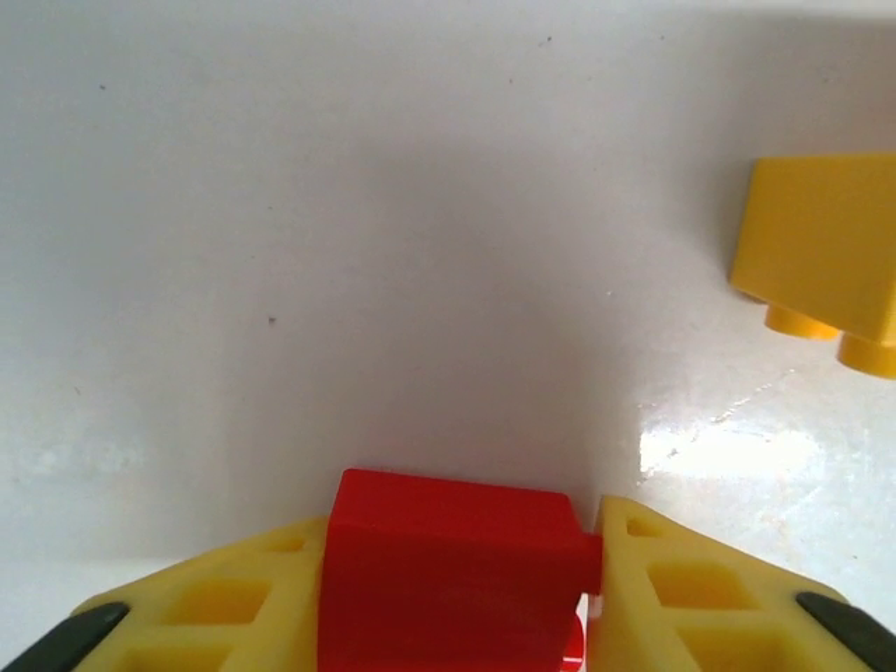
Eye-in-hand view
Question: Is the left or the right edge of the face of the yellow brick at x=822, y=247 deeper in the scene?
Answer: Left.

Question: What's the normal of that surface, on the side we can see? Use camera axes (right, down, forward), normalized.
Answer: (-1.00, -0.06, -0.02)

